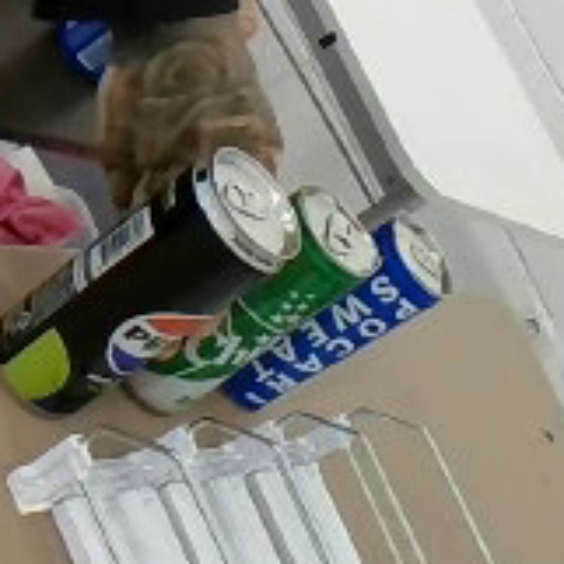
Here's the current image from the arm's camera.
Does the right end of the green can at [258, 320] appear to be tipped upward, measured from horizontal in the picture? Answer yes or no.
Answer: Yes.
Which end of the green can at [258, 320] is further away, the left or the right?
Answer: The left end.
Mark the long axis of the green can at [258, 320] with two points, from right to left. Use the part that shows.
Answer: [368, 231] and [150, 411]
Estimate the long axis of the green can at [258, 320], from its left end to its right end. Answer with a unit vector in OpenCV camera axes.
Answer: x=0.67, y=-0.56, z=-0.49
